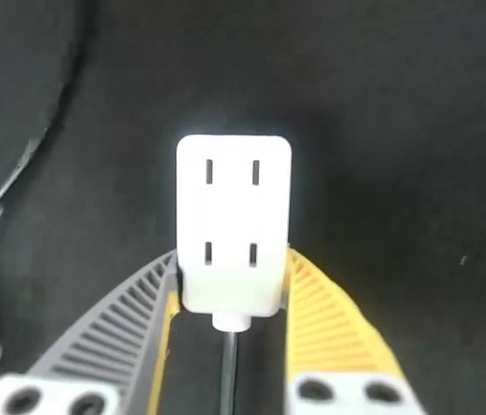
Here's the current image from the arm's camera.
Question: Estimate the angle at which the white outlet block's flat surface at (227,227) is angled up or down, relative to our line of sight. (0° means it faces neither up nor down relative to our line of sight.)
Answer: 13° down.

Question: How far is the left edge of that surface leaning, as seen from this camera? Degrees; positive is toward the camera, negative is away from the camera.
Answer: -6

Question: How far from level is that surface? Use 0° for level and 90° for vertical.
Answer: 3°.

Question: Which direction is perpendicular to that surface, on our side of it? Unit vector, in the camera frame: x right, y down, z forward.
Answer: [-0.06, 0.18, -0.98]

